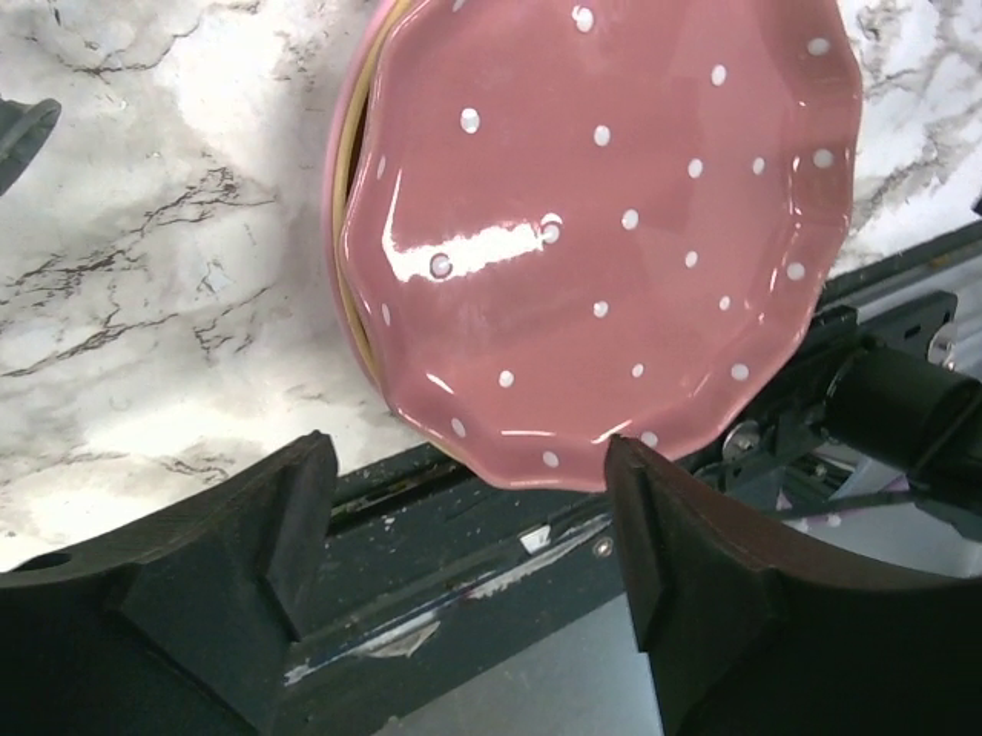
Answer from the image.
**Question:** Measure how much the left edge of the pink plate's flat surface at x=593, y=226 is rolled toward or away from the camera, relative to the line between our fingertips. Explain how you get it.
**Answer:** Normal (right, down, forward): [0.40, 0.36, -0.84]
Line between the fingertips: [1.00, 0.00, -0.01]
Result: toward by 24 deg

